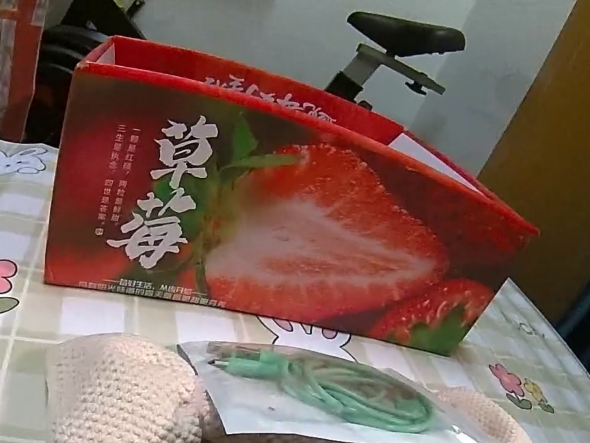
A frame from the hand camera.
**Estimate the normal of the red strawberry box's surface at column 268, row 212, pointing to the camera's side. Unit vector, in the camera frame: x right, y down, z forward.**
[0.25, 0.45, -0.86]

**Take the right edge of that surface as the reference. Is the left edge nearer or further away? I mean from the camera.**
Nearer

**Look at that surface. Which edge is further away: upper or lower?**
Lower

